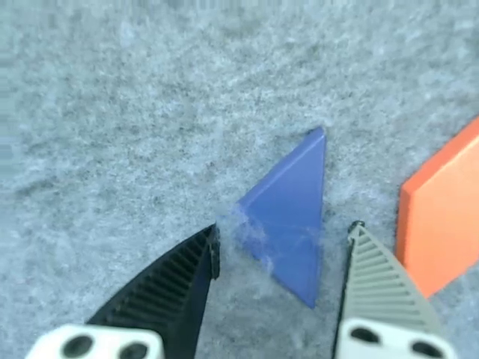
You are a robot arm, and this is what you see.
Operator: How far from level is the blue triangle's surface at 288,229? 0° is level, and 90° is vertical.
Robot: 3°.
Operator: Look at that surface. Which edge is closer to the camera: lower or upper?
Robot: The upper edge.
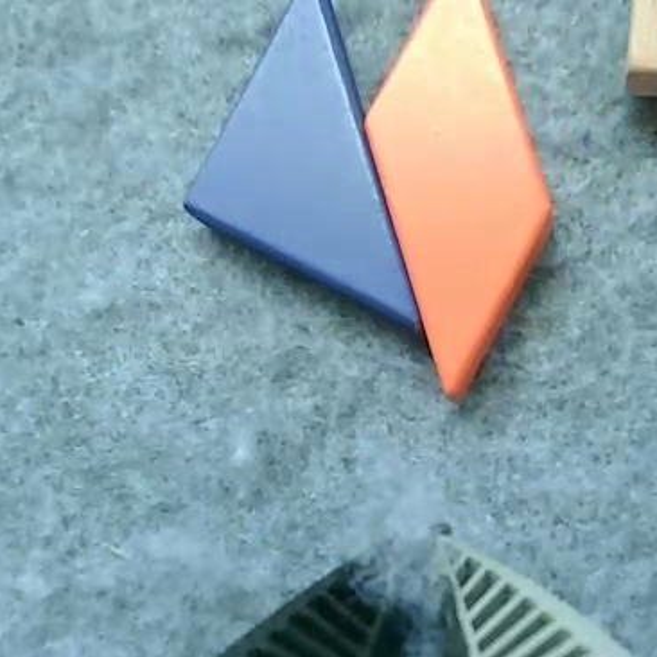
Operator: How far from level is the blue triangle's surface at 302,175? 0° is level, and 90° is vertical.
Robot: 0°.
